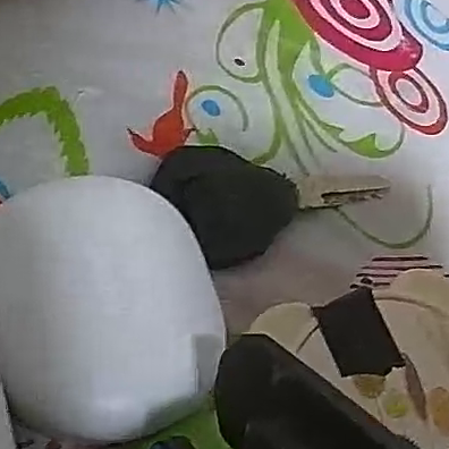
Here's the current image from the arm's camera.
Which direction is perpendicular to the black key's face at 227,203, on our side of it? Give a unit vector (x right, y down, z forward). x=0.40, y=-0.44, z=-0.80
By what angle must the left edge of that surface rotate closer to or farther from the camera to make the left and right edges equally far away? Turn it 27 degrees farther from the camera.
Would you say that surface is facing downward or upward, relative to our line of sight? Up.
